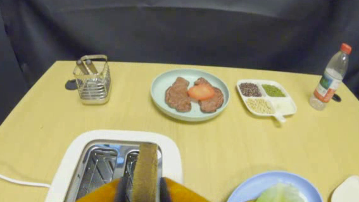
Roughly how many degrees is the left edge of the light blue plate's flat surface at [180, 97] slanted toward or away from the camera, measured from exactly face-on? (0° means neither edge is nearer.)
5 degrees toward

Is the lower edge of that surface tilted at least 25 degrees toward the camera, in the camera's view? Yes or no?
yes

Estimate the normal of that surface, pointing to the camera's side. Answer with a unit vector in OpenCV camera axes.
(0.05, -0.72, -0.69)

